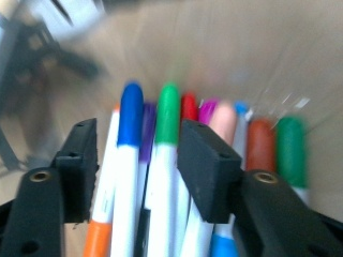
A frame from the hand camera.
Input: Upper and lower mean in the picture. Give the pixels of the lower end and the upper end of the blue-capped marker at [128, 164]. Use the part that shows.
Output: [121, 256] and [134, 81]
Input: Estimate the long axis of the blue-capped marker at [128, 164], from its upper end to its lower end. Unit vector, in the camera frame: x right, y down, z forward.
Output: [-0.03, 0.97, -0.23]
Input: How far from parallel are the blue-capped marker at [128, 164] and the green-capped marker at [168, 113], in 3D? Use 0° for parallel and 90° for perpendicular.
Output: 3 deg
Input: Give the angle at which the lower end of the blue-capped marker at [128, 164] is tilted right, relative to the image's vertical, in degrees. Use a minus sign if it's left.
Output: -4
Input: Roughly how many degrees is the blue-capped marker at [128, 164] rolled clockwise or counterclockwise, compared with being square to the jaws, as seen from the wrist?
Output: 6 deg clockwise
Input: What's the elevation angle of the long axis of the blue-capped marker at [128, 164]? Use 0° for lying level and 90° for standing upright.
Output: 1 deg
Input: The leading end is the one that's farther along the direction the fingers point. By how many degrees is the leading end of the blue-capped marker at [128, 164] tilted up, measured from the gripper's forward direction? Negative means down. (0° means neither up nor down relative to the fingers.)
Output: 59
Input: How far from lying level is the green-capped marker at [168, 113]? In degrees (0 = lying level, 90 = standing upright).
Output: 2 deg
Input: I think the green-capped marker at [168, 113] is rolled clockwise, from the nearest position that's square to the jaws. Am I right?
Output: yes
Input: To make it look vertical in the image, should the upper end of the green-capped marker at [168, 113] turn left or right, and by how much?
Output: turn it 5 deg left
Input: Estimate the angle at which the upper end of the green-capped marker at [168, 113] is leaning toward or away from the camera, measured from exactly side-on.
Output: 19 deg away
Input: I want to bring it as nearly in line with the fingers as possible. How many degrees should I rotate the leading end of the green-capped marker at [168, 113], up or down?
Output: turn it 58 deg down
